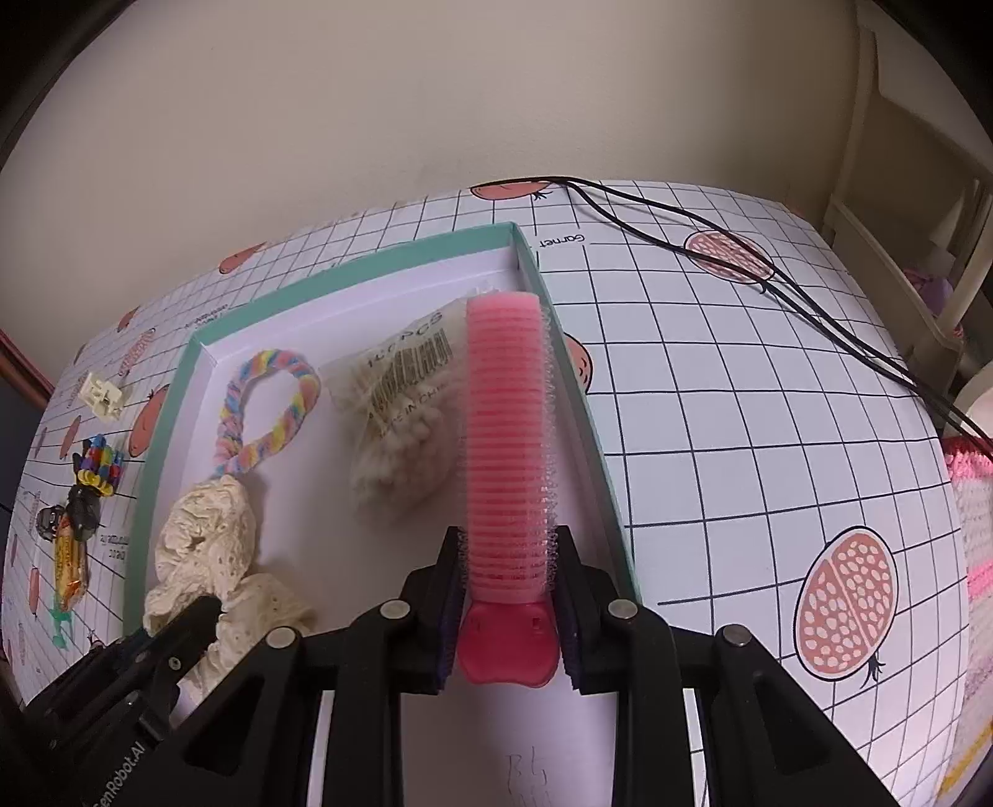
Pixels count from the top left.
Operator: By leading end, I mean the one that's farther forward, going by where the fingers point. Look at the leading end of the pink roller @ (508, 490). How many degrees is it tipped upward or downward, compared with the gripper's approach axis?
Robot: 70 degrees upward
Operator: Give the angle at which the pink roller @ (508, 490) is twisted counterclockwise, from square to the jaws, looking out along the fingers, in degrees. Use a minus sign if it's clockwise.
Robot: 1
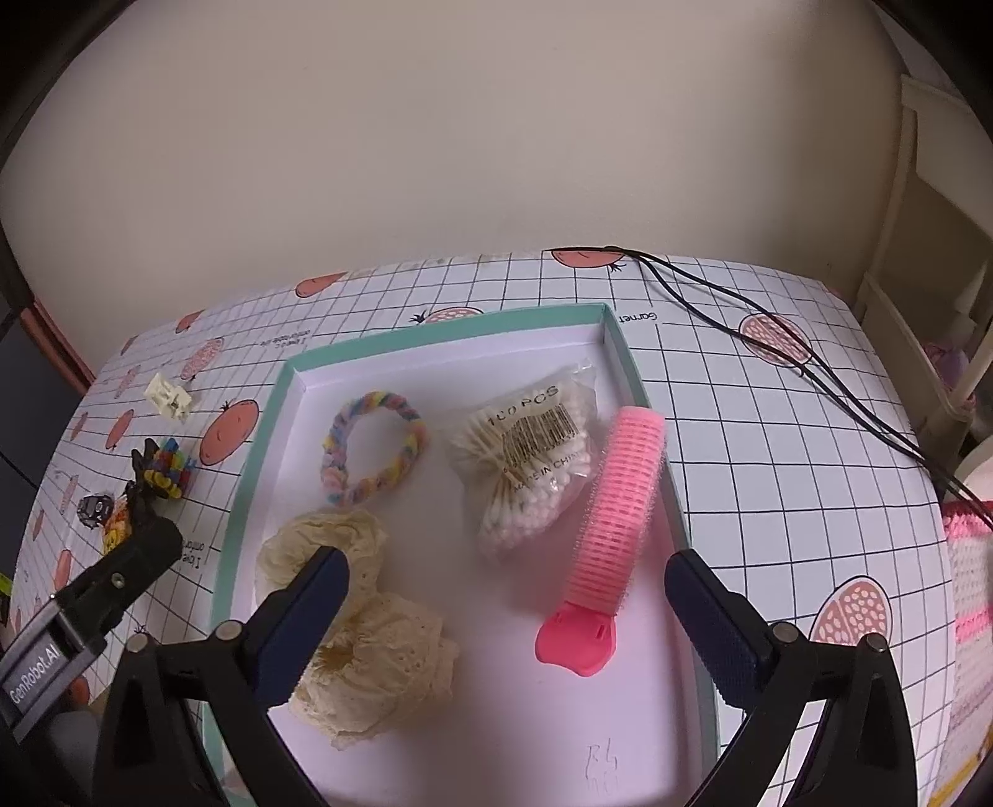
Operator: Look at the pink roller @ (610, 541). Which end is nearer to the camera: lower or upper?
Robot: The lower end
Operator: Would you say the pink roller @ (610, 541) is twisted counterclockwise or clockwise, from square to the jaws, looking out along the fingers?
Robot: Clockwise
